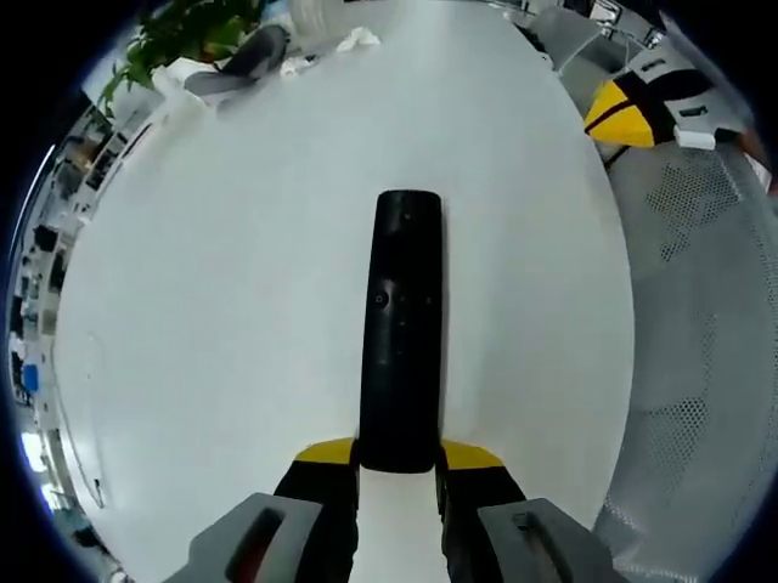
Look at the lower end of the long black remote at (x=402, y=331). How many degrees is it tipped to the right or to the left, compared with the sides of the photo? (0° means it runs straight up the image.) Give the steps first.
Ends: lower (x=400, y=472); upper (x=405, y=190)
Result: left by 1 degree
